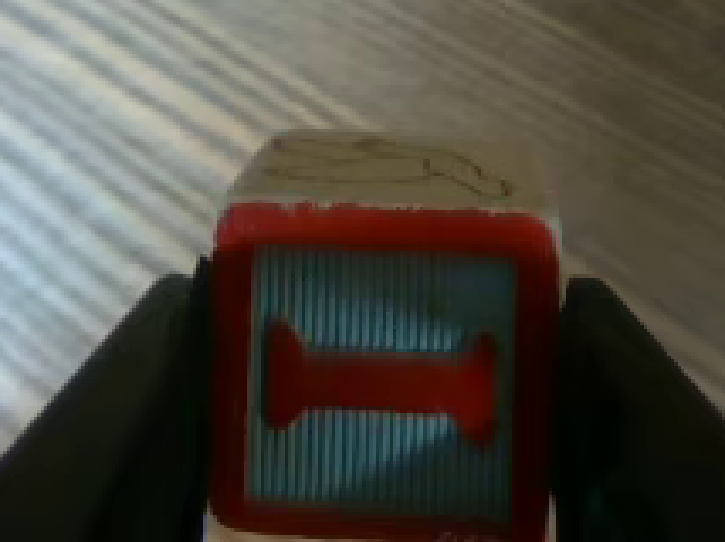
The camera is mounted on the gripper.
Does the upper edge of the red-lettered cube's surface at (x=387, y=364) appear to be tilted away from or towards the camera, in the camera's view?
towards
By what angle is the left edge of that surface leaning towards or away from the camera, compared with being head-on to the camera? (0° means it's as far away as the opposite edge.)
3 degrees away
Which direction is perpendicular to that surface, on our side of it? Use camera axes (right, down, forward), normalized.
x=-0.07, y=0.26, z=-0.96
